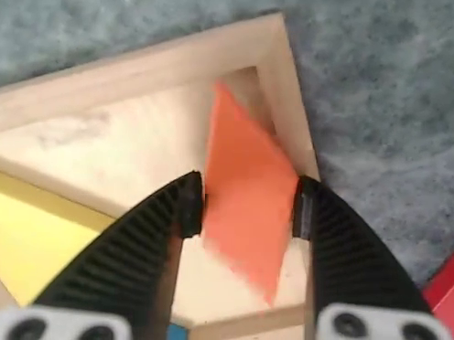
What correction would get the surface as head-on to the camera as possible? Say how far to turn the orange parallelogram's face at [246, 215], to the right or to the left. 0 degrees.
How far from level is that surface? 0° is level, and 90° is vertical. 4 degrees.
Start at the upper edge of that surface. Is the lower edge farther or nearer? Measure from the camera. Farther.
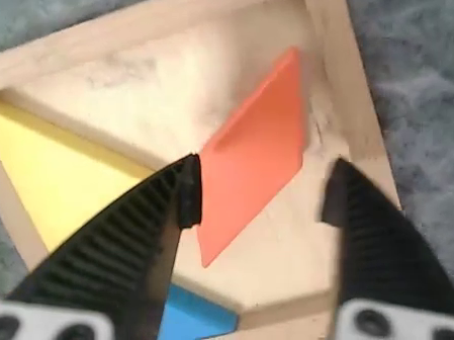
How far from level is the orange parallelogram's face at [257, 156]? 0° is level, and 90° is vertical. 9 degrees.
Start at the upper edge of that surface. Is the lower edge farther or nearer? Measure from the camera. Farther.
